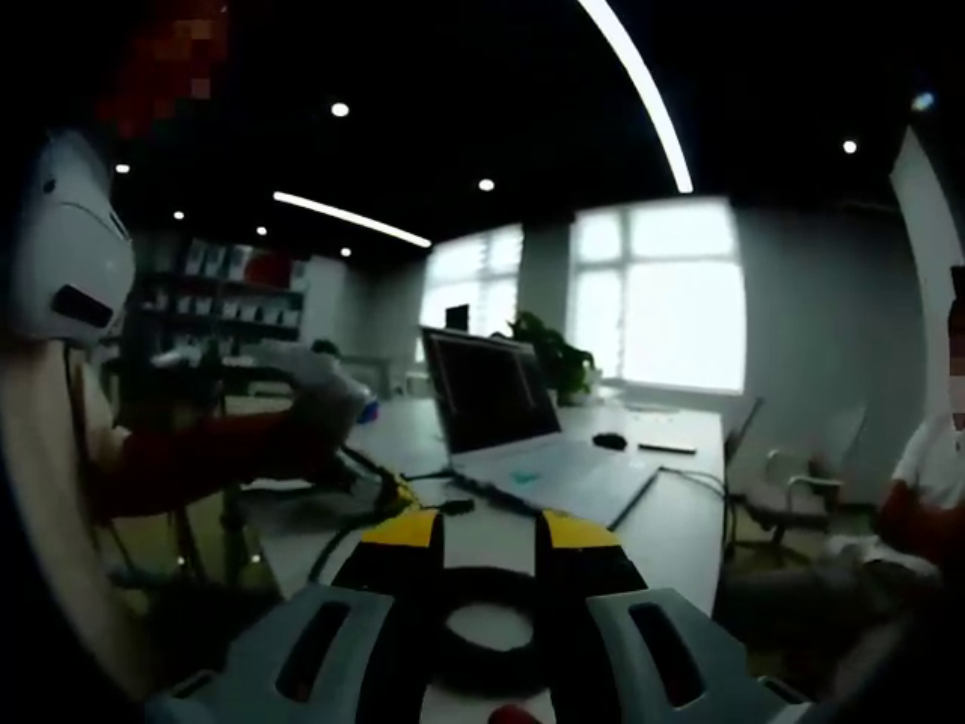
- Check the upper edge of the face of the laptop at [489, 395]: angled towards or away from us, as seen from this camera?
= away from us
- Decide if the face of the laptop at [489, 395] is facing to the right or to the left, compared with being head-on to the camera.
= to the right
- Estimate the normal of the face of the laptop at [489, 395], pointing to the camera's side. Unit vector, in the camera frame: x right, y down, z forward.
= x=0.70, y=-0.42, z=-0.58
